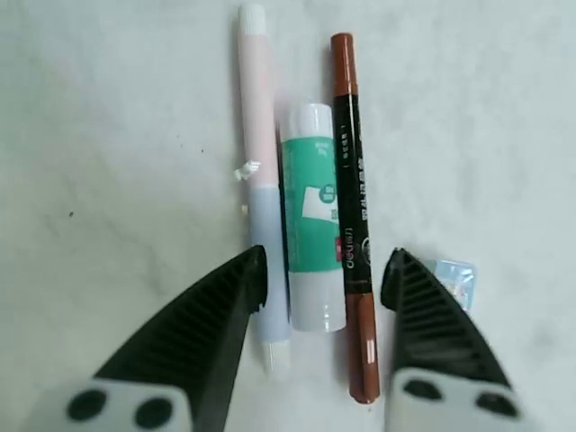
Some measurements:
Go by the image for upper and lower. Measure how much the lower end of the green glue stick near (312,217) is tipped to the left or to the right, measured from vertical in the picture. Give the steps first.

Ends: lower (321,332); upper (303,103)
Result: to the right by 5°

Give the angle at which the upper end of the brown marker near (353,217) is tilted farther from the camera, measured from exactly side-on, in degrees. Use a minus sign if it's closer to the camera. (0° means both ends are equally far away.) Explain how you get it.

Ends: upper (340,33); lower (366,402)
Axis, lower to upper (right, down, forward): x=-0.07, y=-1.00, z=0.04
Result: 1

